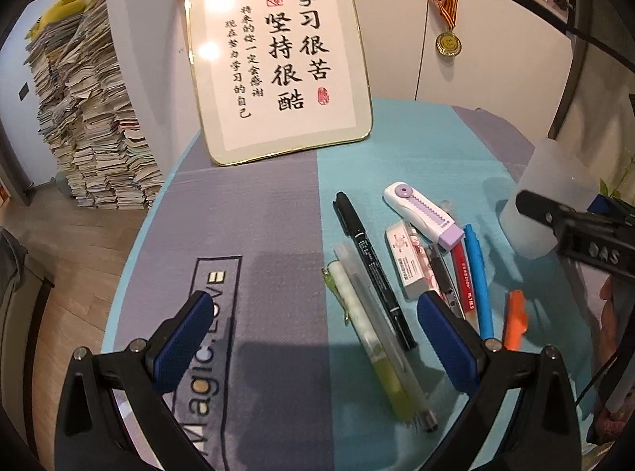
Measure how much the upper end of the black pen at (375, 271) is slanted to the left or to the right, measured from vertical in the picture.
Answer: 25 degrees left
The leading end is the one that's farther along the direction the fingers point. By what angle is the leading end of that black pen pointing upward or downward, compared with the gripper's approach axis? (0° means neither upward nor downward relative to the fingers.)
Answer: 36 degrees up
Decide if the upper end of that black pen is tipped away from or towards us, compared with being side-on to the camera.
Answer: away
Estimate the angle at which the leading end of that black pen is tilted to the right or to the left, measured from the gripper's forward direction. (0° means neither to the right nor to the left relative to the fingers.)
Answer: 20 degrees left
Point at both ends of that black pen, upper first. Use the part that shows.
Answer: (337, 193) and (411, 349)
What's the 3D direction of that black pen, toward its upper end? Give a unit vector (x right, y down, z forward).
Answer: (-0.29, -0.77, 0.56)
